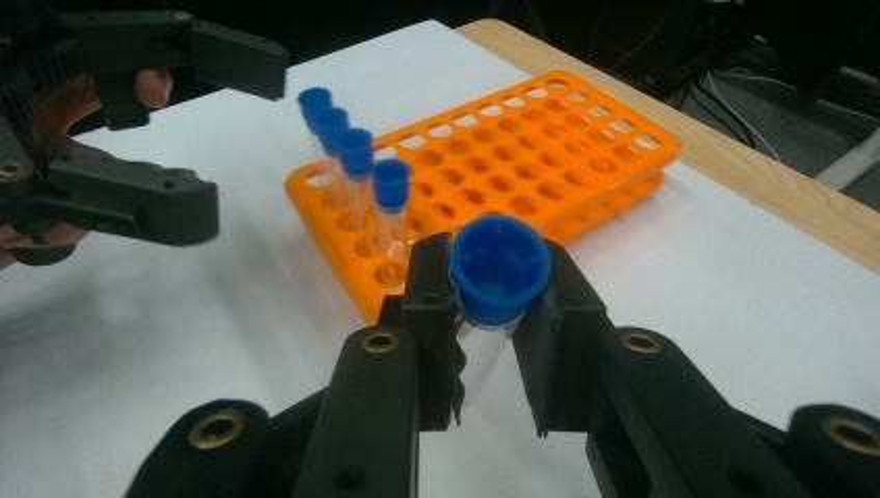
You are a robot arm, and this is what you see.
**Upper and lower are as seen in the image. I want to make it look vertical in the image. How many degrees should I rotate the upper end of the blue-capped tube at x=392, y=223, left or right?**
Turn it right by 2 deg

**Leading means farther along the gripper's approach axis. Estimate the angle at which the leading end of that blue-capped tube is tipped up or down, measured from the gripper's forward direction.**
Down by 54 deg

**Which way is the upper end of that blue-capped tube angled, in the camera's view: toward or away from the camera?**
Toward

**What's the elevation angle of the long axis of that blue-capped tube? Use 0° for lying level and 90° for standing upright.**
84 deg

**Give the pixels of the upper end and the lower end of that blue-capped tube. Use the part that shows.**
x=389, y=160 and x=394, y=285

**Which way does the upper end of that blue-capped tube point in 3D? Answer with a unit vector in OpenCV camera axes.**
[0.06, -0.58, -0.81]

